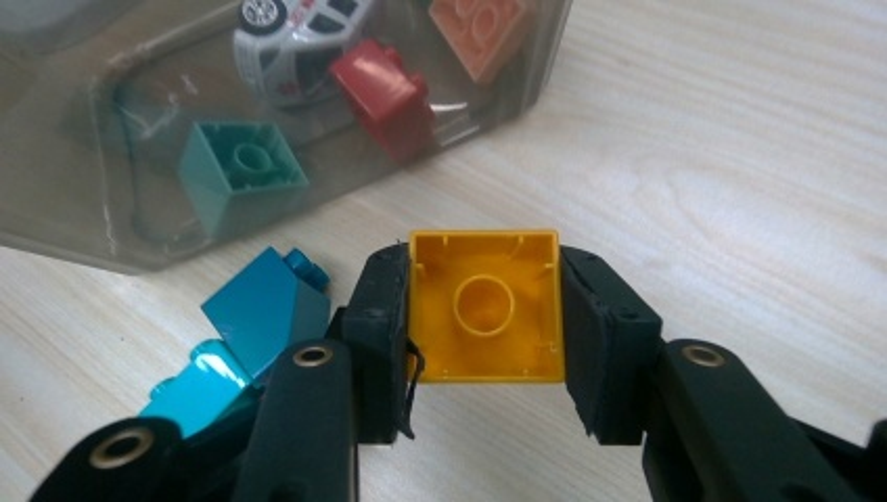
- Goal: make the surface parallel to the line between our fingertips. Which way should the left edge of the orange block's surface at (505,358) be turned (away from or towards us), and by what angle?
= turn it towards us by 3°
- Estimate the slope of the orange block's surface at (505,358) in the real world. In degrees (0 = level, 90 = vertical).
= 5°
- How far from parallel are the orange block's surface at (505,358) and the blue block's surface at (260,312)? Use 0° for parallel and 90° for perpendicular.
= 3°
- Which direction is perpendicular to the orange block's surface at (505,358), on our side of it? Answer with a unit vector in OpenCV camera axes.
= [-0.03, -0.30, -0.95]
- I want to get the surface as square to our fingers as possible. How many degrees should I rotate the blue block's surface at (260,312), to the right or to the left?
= turn it to the right by 7°
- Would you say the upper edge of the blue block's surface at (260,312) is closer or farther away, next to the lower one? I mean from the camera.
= farther away
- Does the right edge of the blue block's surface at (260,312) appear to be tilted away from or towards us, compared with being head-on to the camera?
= towards us
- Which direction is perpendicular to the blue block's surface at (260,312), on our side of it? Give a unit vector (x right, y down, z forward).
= [-0.09, -0.33, -0.94]
